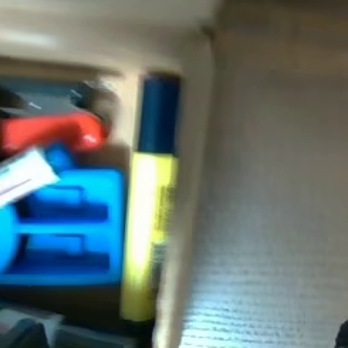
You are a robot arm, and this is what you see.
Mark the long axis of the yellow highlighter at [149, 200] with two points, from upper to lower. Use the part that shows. [161, 73] and [136, 330]
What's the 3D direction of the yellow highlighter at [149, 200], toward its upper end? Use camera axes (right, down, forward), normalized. x=0.10, y=-0.99, z=-0.06
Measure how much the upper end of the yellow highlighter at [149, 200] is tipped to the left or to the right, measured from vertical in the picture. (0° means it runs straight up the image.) Right by 5 deg.
